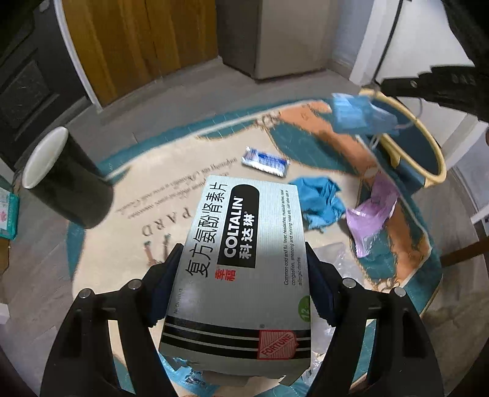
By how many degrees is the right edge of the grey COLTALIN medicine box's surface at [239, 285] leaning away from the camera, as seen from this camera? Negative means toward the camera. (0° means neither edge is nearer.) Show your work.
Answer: Normal (right, down, forward): x=0.05, y=-0.69, z=-0.73
Result: 2
